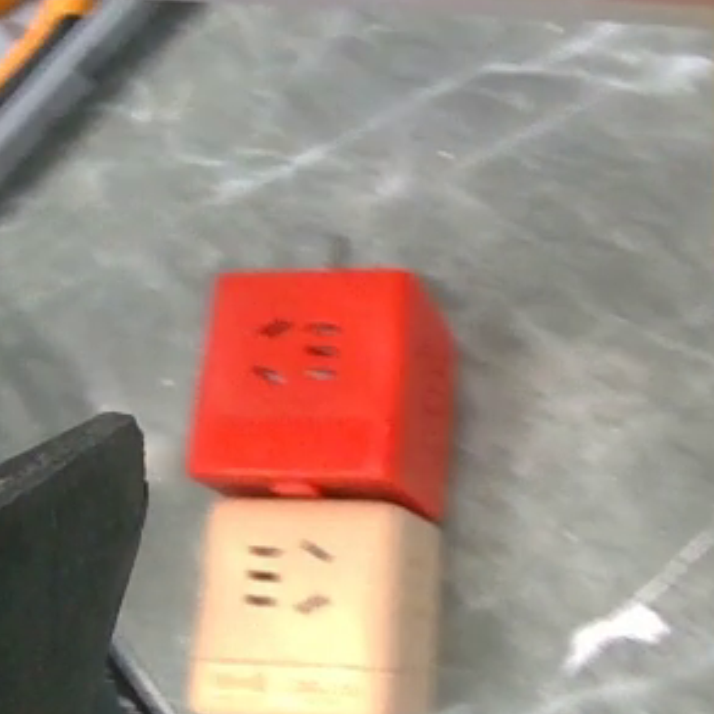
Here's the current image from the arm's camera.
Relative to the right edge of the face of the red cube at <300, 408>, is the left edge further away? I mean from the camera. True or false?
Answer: True.
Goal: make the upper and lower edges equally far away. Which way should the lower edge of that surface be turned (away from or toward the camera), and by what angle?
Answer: Turn it 17 degrees away from the camera.
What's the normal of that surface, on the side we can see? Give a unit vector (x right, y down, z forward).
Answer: [-0.30, -0.32, -0.90]
